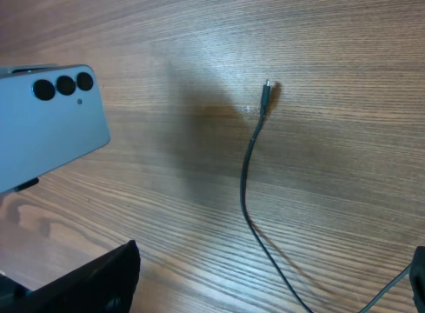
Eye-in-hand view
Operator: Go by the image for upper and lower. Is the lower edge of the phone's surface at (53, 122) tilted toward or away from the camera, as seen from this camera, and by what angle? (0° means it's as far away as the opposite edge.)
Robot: away by 6 deg
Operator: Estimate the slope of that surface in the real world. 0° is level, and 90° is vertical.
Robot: 84 deg
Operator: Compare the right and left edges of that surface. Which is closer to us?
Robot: left
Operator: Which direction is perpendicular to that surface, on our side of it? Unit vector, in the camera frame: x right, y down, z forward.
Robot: [0.85, 0.15, -0.51]
